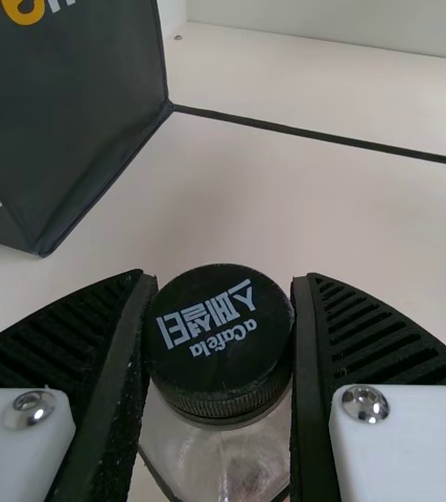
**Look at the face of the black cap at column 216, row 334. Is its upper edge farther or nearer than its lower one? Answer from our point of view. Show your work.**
Normal (right, down, forward): (-0.09, -0.60, -0.79)
Result: Farther.

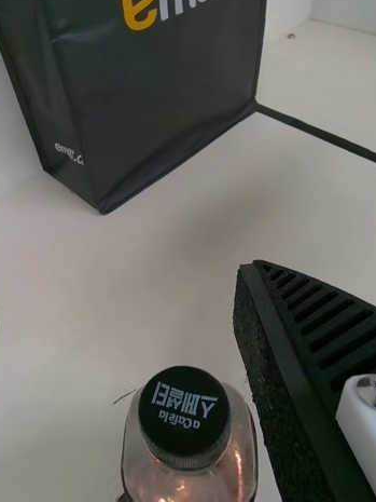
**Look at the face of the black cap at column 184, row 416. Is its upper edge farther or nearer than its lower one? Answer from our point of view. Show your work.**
Normal (right, down, forward): (-0.07, -0.62, -0.78)
Result: Farther.

